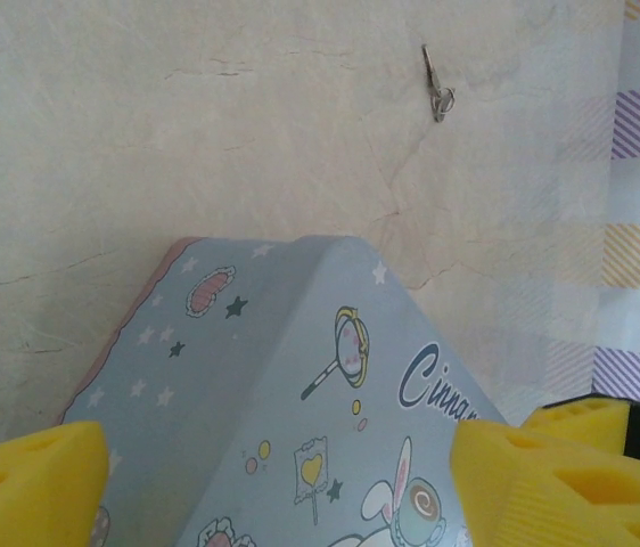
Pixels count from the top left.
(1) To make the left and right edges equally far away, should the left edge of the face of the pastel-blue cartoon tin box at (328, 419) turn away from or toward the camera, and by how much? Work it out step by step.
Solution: Normal (right, down, forward): x=0.69, y=0.06, z=-0.72
Result: turn it 47° away from the camera
